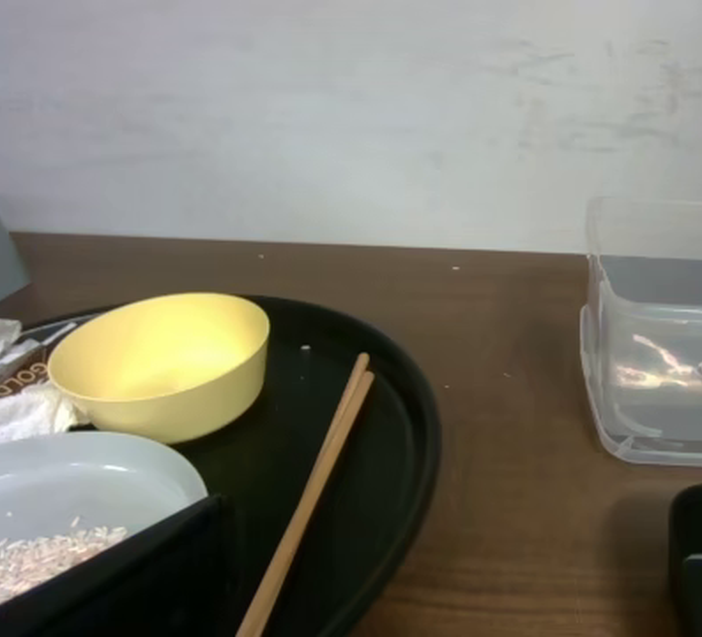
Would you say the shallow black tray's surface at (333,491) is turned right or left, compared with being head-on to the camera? left
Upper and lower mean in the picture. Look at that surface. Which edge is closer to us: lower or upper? lower
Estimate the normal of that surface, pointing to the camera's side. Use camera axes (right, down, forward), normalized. (-0.12, -0.86, -0.49)
